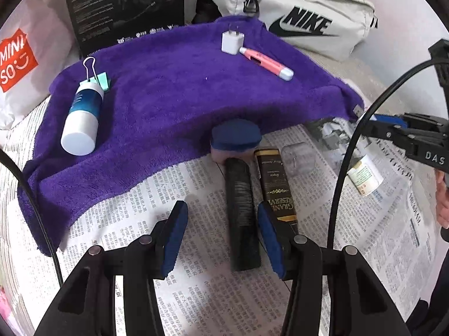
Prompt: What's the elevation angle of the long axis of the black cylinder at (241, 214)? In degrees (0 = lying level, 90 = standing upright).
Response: 3 degrees

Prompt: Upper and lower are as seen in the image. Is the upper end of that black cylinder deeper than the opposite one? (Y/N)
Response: Y

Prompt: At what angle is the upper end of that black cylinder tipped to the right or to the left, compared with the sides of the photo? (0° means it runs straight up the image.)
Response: left by 6 degrees

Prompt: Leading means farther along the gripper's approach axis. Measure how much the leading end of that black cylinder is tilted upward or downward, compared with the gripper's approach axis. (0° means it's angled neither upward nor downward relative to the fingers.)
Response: up by 48 degrees

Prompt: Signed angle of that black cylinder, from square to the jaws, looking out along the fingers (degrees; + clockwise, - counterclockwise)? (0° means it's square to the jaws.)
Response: -5

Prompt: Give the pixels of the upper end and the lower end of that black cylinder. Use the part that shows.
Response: (235, 157) and (246, 270)

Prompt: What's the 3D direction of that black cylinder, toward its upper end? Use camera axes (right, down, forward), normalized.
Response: [-0.07, -0.91, 0.42]

